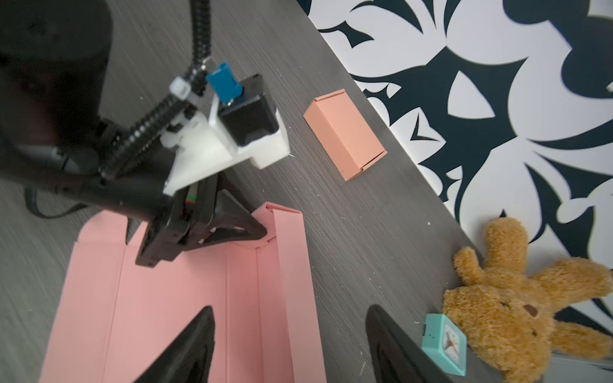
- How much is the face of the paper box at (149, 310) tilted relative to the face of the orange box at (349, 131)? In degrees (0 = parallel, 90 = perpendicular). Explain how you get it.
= Normal (right, down, forward): x=0.49, y=-0.41, z=-0.77
Other normal: x=0.50, y=-0.38, z=-0.78
Result: 2 degrees.
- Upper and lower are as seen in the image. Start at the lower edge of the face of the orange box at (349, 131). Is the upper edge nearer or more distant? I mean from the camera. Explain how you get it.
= Normal (right, down, forward): x=0.50, y=-0.38, z=-0.78
Result: More distant.
